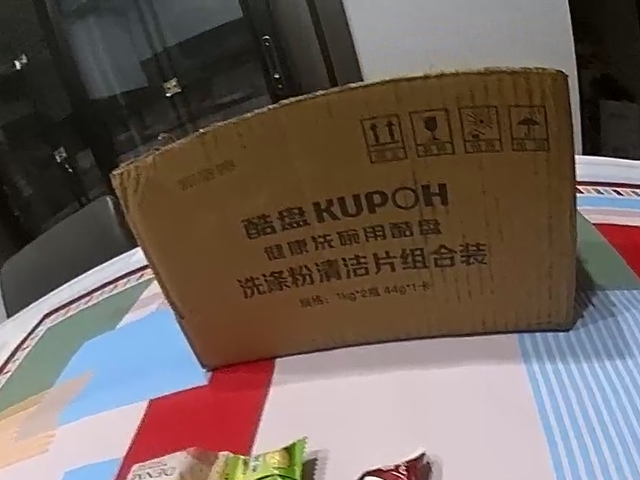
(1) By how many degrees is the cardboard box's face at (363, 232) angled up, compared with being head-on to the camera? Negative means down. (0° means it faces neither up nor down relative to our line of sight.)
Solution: -22
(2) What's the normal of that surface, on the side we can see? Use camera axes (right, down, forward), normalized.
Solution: (-0.19, 0.39, -0.90)
